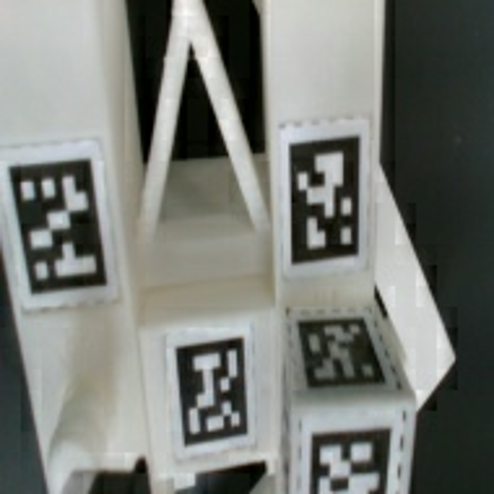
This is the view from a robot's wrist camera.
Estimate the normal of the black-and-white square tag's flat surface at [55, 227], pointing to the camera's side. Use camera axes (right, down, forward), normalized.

[0.02, 0.36, -0.93]

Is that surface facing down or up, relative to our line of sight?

Down.

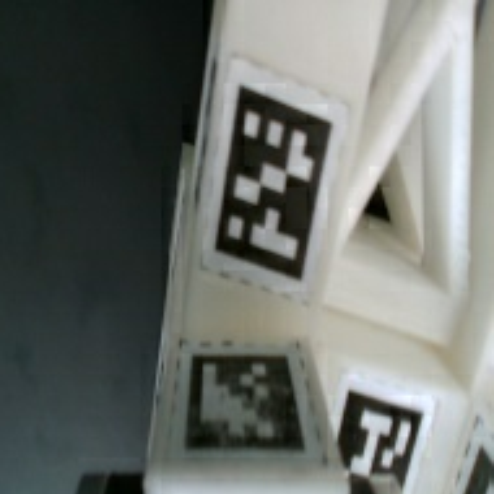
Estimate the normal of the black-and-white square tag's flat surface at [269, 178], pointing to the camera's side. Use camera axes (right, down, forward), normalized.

[0.14, 0.28, -0.95]

